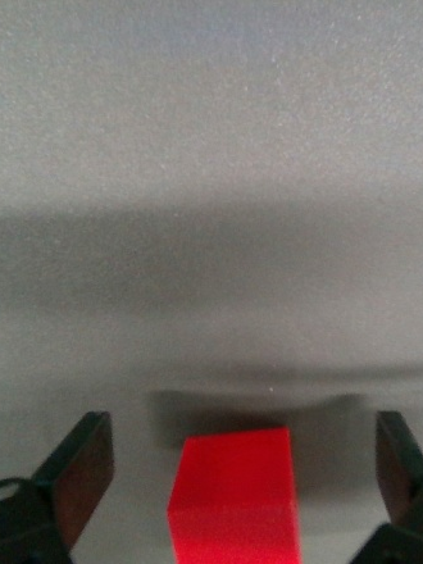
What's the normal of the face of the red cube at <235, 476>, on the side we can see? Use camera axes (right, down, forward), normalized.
x=-0.13, y=-0.96, z=-0.23
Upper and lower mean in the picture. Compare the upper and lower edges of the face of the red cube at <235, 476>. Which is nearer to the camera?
Lower.
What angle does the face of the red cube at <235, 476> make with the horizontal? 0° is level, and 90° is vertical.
89°.
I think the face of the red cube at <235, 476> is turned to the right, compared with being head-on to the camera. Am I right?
Nope.
